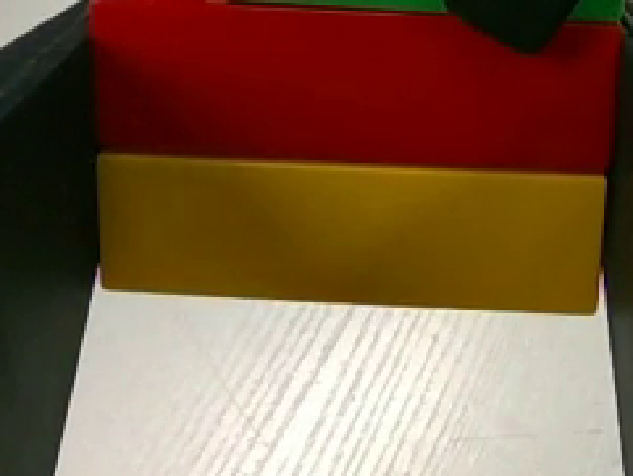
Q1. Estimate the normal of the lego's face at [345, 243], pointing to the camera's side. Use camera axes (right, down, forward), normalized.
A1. [-0.13, 0.47, -0.87]

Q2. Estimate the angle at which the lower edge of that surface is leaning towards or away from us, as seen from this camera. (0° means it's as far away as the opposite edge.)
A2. Away by 29°.

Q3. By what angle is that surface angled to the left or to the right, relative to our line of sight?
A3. Left by 7°.

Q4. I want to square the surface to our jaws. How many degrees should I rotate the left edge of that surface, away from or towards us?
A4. Turn it towards us by 4°.

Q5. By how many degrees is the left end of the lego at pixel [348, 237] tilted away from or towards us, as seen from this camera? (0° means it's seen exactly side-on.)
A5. Away by 6°.

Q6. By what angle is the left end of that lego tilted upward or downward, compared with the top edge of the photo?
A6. Up by 3°.

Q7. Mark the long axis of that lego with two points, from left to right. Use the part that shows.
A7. [89, 223] and [605, 250]

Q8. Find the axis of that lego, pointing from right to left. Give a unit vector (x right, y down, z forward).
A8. [-0.99, -0.06, 0.13]

